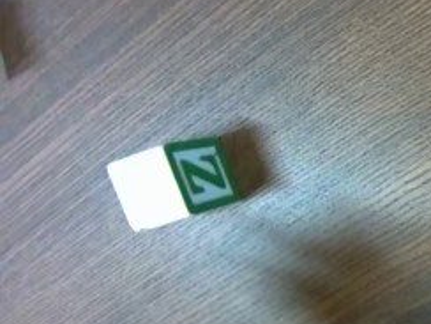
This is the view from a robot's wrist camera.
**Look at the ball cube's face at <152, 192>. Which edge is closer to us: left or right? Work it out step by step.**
Normal (right, down, forward): (-0.65, 0.16, -0.74)
Result: right

